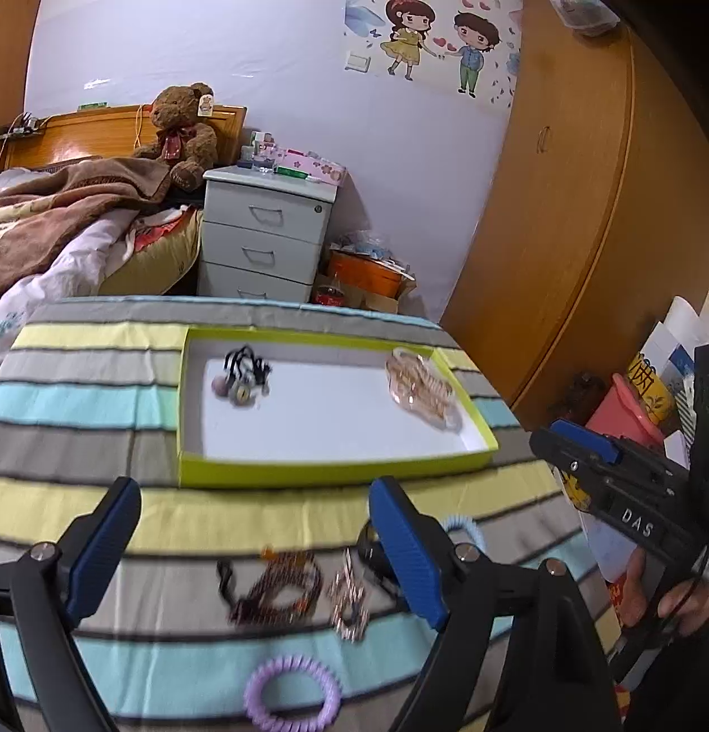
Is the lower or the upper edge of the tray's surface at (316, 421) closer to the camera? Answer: Lower.
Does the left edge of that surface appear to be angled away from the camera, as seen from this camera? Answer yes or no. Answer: No.
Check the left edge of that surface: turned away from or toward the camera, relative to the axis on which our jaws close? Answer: Toward.
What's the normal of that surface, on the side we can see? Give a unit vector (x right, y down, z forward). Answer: x=0.34, y=-0.77, z=-0.54
